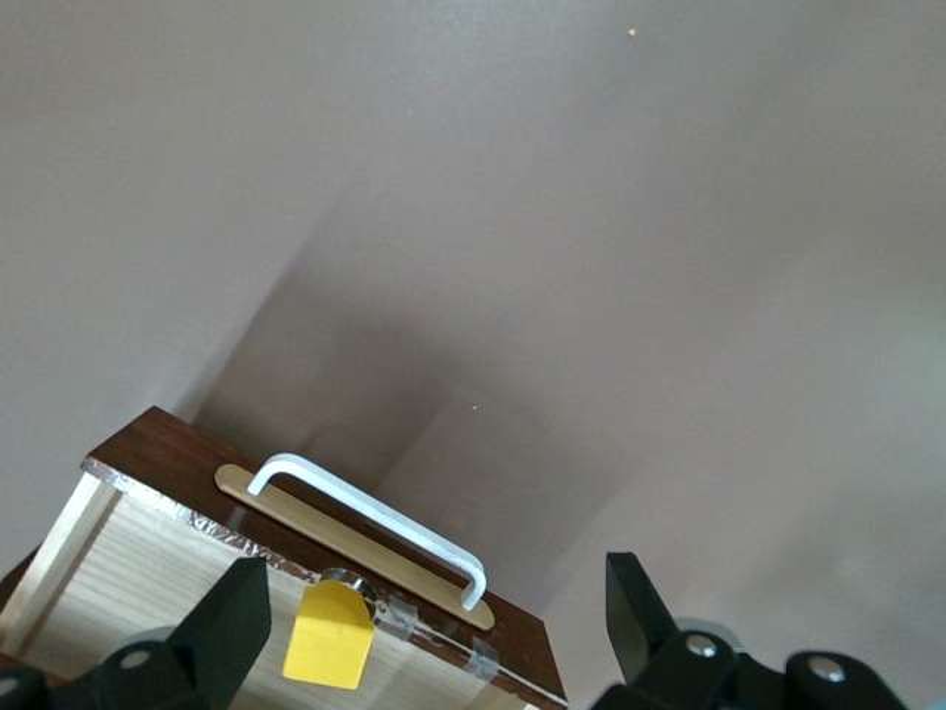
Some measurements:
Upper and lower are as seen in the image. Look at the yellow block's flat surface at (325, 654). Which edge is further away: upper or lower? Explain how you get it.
Normal (right, down, forward): [0.14, 0.27, -0.95]
Result: lower
